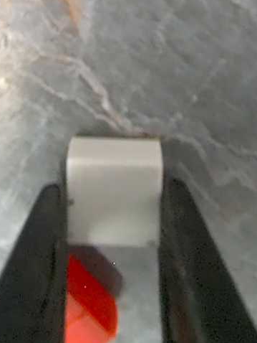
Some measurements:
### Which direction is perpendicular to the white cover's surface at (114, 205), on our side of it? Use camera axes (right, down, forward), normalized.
x=-0.04, y=0.47, z=-0.88

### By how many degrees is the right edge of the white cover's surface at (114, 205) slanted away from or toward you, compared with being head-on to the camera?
4 degrees toward.

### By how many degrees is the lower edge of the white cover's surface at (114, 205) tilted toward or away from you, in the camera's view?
31 degrees away.

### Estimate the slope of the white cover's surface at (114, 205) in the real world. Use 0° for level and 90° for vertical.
8 degrees.

